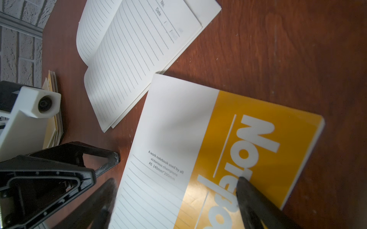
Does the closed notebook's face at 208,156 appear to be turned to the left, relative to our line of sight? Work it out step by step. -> Normal (right, down, forward): [-0.53, -0.01, -0.85]
Result: Yep.
